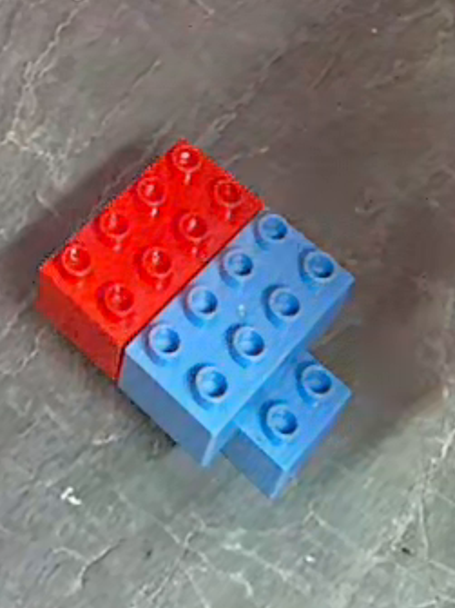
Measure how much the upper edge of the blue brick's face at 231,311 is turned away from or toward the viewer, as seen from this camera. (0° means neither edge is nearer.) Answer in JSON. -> {"direction": "away", "degrees": 30}
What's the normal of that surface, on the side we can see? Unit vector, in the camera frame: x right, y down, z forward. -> (0.17, -0.50, -0.85)
